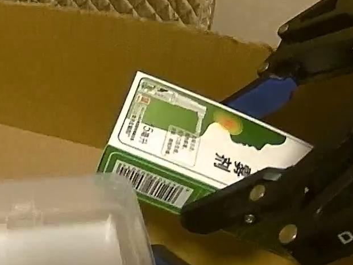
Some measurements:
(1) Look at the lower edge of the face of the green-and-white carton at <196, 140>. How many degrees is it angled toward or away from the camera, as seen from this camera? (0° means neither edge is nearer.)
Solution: 41 deg toward the camera
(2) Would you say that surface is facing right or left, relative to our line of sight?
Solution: right
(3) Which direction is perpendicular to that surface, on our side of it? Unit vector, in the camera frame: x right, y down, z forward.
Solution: x=0.32, y=-0.63, z=-0.71
